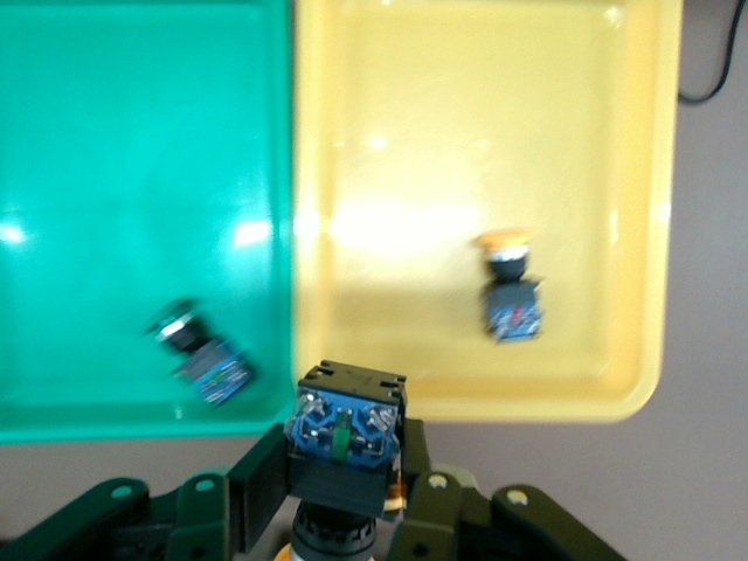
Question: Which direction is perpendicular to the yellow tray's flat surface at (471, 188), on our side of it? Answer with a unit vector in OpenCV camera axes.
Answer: [0.02, 0.05, -1.00]

